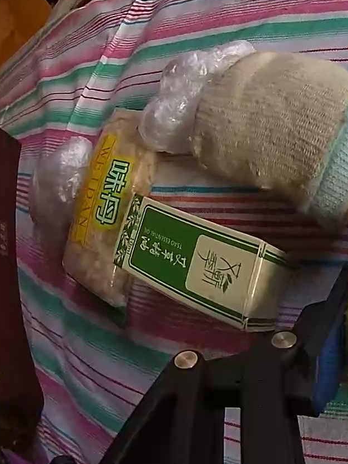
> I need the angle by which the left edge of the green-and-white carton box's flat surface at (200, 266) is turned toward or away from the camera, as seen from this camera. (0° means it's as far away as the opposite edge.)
34 degrees away
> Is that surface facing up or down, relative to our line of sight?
Up
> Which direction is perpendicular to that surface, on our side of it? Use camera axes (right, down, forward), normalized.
x=-0.61, y=-0.22, z=-0.76
